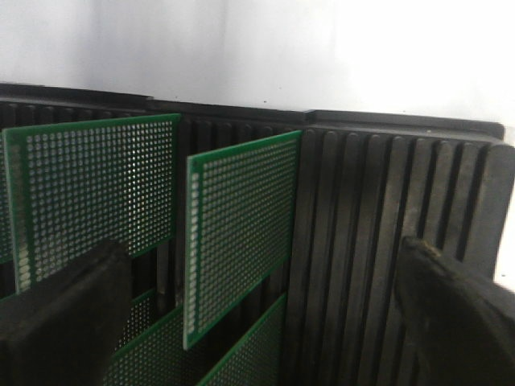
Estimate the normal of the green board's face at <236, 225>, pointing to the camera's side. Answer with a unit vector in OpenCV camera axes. x=0.89, y=0.16, z=-0.43
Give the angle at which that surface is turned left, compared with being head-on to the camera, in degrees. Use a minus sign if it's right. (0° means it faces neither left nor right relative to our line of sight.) -62
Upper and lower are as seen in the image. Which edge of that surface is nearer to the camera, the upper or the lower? The upper edge
